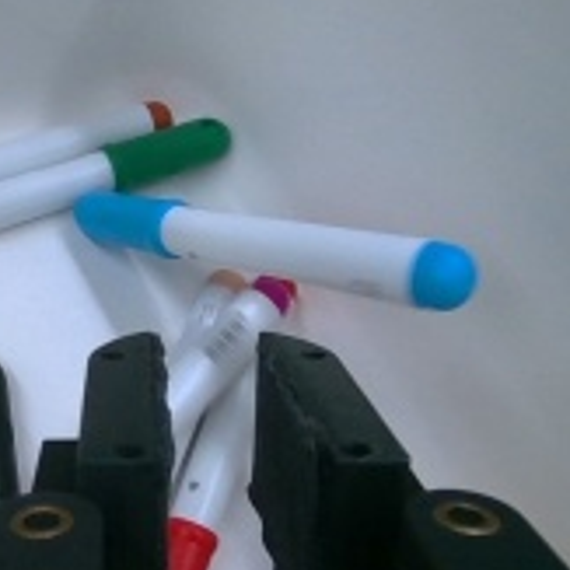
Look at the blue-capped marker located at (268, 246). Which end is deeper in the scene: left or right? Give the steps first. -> Ends: right (475, 286); left (75, 208)
Axis, left to right (right, down, forward): [0.77, 0.19, -0.61]
Result: The left end
